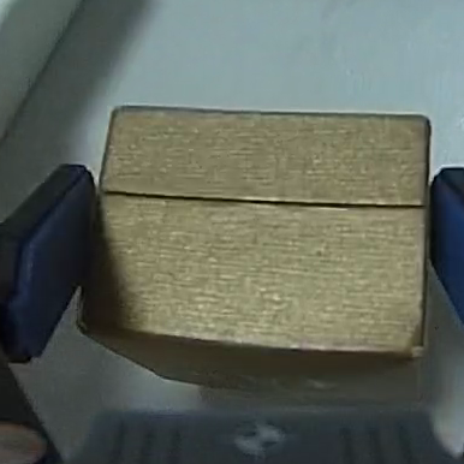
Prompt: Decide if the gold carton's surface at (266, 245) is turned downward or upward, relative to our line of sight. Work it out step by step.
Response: Normal (right, down, forward): [-0.17, -0.25, -0.95]
Result: Upward.

